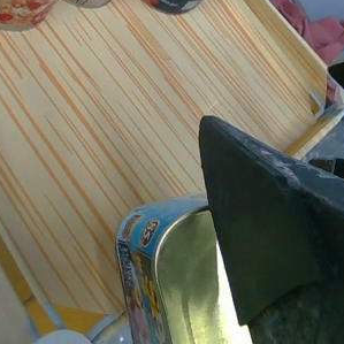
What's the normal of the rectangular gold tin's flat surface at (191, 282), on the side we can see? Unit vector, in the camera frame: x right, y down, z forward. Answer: (0.31, 0.00, -0.95)
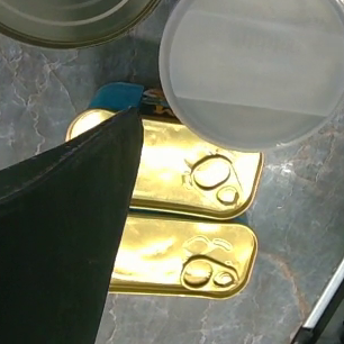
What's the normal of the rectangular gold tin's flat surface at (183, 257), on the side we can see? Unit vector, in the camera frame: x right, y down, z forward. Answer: (-0.04, 0.52, -0.85)
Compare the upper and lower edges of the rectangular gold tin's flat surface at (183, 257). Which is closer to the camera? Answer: The upper edge
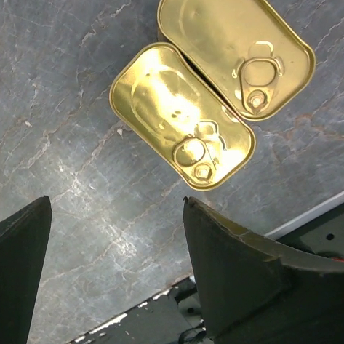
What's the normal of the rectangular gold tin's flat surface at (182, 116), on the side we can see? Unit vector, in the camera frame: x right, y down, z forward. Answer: (0.09, 0.28, -0.96)
